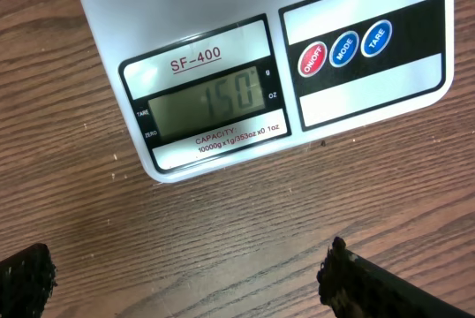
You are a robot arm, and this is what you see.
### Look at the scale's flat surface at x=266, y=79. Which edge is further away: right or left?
Right

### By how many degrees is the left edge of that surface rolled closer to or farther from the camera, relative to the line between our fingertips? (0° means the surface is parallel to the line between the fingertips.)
Closer by 1 degree

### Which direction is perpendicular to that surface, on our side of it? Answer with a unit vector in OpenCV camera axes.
[0.16, 0.32, -0.93]

